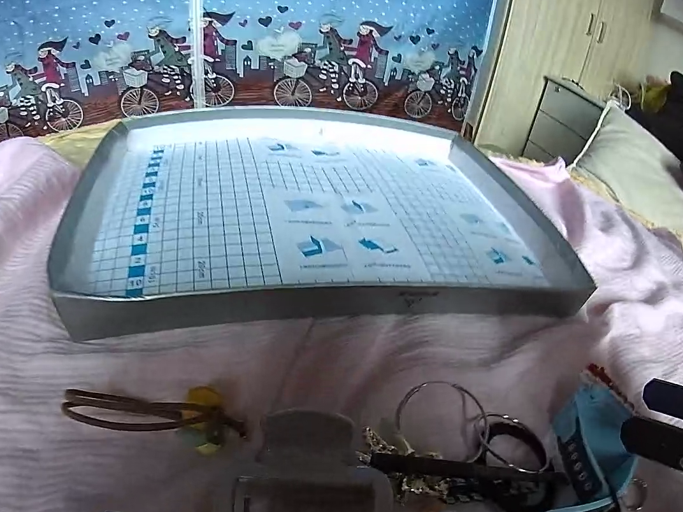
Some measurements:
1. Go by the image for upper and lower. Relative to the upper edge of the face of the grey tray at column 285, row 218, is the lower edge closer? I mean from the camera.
Yes.
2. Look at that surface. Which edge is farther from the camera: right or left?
Right.
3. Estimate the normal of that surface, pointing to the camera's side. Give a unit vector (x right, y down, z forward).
x=0.21, y=-0.75, z=-0.63
